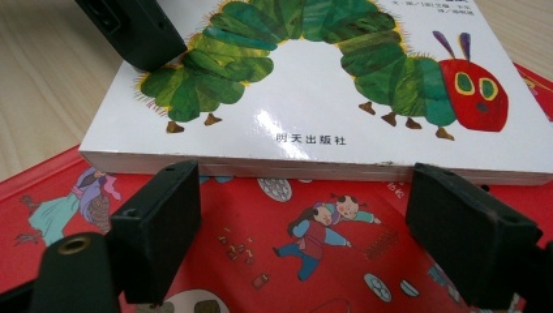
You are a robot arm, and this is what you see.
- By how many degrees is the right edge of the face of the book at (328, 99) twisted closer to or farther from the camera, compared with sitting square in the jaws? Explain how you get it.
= Normal (right, down, forward): (0.03, -0.50, -0.87)
Line between the fingertips: (1.00, 0.01, 0.01)
Result: Farther by 1°
